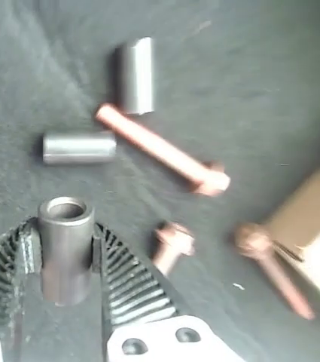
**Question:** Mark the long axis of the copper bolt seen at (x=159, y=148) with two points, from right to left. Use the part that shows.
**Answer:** (x=224, y=190) and (x=98, y=109)

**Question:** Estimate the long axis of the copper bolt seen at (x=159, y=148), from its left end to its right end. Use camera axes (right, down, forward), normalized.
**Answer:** x=0.78, y=0.50, z=0.37

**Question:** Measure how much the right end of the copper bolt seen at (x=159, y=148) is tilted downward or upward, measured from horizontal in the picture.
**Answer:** down by 33 degrees

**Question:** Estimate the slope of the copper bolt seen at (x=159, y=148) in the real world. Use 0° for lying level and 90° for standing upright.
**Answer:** 0 degrees

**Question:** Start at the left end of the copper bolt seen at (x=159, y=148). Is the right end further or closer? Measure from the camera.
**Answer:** further

